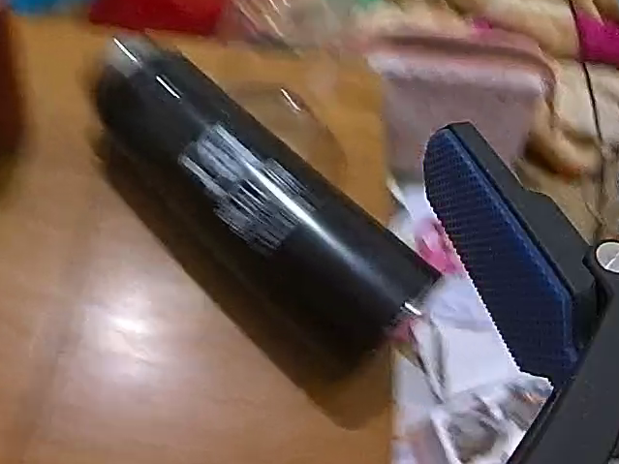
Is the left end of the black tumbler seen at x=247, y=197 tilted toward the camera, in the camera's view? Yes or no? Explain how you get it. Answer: Ends: left x=101, y=51; right x=397, y=333
Axis, right to left (right, down, forward): [-0.71, -0.66, 0.24]
Result: no
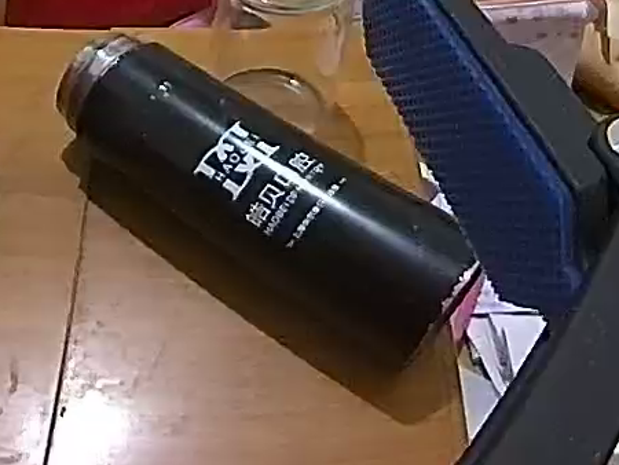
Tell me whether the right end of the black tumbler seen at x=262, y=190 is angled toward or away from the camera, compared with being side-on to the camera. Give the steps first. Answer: Ends: right x=451, y=311; left x=76, y=56
Axis, left to right (right, down, forward): [0.78, 0.57, -0.25]
Result: toward the camera
